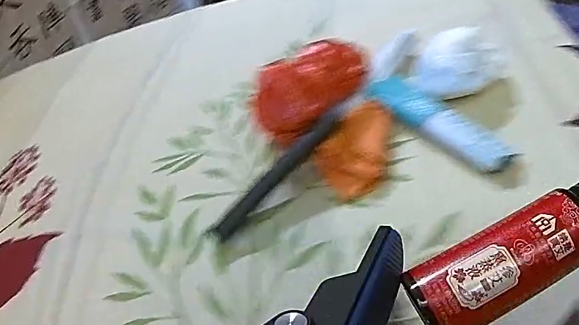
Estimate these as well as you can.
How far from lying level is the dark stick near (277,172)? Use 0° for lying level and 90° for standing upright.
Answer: 14°
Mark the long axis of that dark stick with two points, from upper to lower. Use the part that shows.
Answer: (343,109) and (215,238)
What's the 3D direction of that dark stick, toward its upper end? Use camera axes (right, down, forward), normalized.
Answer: [0.72, -0.69, 0.02]
